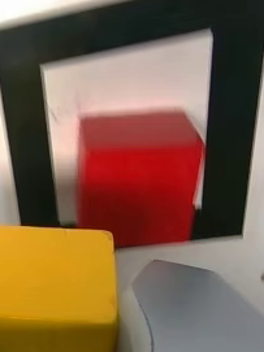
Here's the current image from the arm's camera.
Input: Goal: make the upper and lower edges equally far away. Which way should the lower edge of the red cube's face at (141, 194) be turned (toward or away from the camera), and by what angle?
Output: turn it toward the camera by 29°
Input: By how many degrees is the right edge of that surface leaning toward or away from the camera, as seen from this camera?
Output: away by 9°
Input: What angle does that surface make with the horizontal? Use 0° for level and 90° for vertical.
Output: 4°
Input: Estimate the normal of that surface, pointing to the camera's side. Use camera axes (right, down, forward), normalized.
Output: [0.12, 0.45, -0.89]
